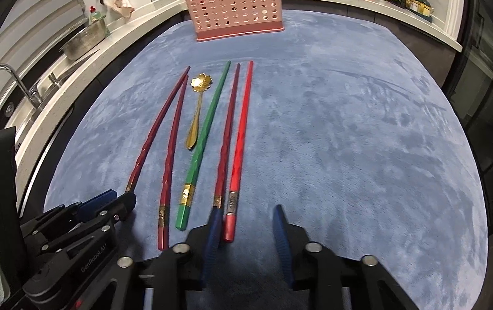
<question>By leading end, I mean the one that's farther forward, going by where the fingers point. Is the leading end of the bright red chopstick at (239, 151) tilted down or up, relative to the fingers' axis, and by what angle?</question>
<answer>45° up</answer>
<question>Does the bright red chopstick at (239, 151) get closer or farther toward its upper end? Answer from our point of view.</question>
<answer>farther</answer>
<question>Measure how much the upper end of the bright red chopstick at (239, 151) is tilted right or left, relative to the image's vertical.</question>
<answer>7° right</answer>
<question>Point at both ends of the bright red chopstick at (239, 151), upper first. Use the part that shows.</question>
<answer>(251, 60) and (228, 242)</answer>
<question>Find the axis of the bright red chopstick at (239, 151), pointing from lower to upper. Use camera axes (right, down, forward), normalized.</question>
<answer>x=0.09, y=-0.83, z=0.55</answer>
